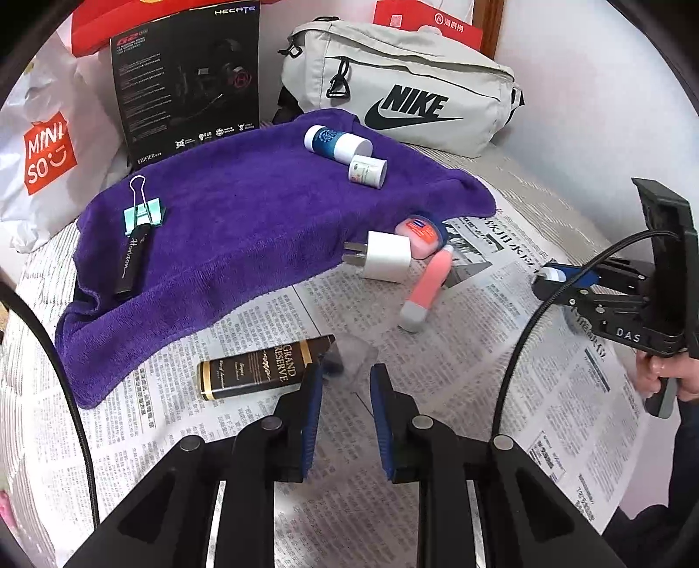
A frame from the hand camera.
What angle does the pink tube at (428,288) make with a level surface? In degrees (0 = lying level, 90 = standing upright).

0 deg.

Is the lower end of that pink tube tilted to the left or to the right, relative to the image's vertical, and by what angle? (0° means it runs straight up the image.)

To the left by 28 deg.

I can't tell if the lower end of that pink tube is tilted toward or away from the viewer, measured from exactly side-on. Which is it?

Toward the viewer.

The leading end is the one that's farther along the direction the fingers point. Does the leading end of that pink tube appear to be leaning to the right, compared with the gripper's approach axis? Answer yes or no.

Yes.

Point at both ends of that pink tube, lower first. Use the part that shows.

(404,330) and (450,245)

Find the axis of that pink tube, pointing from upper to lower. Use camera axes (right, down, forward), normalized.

x=-0.53, y=0.62, z=-0.58

